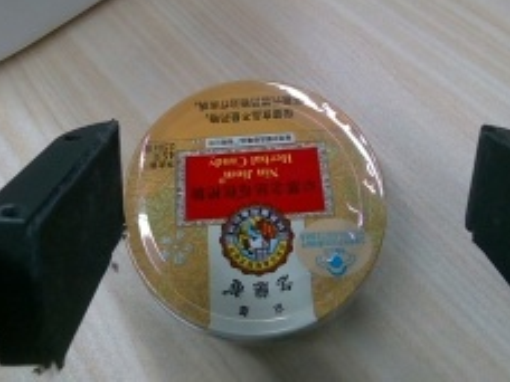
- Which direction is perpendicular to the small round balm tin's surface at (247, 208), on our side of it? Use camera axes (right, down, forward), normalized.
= x=-0.03, y=-0.32, z=-0.95
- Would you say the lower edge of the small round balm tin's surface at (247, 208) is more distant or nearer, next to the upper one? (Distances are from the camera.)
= nearer
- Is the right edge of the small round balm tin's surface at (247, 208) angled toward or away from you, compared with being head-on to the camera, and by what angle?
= toward me by 3 deg
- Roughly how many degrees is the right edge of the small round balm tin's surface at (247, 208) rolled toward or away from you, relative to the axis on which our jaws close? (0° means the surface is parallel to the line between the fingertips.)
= toward me by 3 deg
